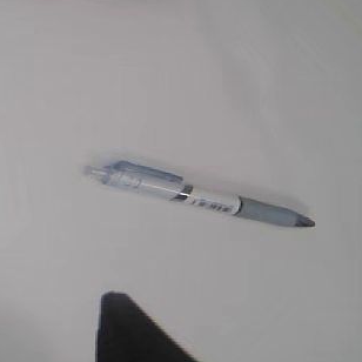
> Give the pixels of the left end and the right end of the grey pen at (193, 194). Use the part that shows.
(87, 166) and (314, 226)
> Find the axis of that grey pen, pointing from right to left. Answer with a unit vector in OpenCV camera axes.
x=-0.83, y=-0.24, z=-0.50
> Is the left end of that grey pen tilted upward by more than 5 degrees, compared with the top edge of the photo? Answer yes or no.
Yes.
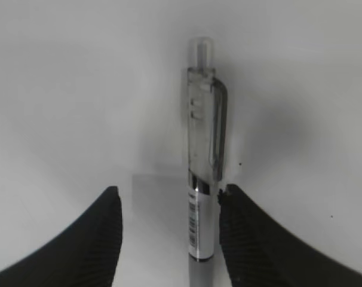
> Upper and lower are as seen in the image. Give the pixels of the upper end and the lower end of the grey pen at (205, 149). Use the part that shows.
(209, 37) and (200, 265)
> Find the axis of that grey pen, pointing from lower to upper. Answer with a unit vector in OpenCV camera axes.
x=0.02, y=-0.95, z=-0.30
